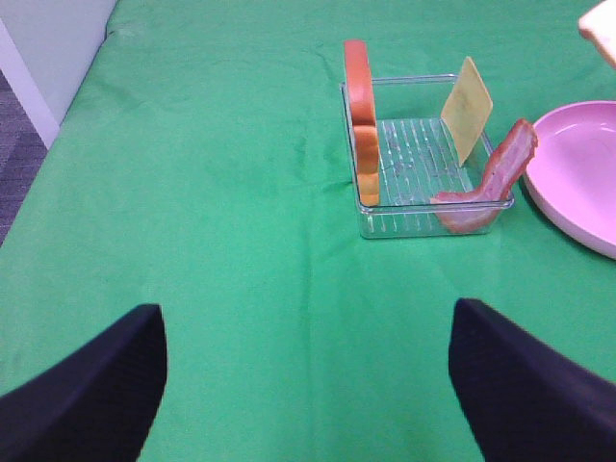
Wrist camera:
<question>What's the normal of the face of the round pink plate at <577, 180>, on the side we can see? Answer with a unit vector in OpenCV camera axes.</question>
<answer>(0.00, -0.60, -0.80)</answer>
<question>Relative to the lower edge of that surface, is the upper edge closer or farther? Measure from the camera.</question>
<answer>Farther.</answer>
